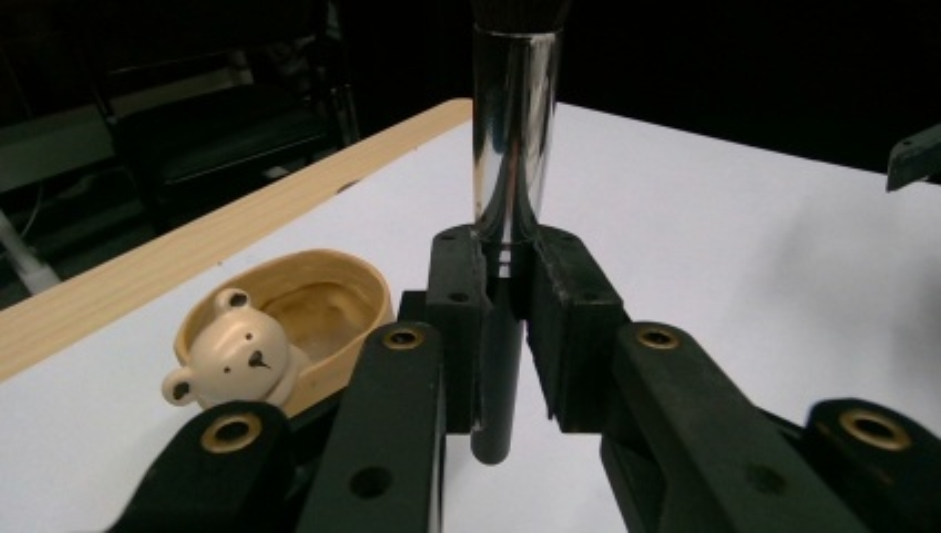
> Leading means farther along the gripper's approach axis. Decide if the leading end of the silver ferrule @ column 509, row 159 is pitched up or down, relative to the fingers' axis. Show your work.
Ends: lower column 501, row 275; upper column 519, row 30
Axis, upper to lower (right, down, forward): x=-0.02, y=0.77, z=0.63
Fingers: x=0.00, y=-0.30, z=0.95
Result: Down.
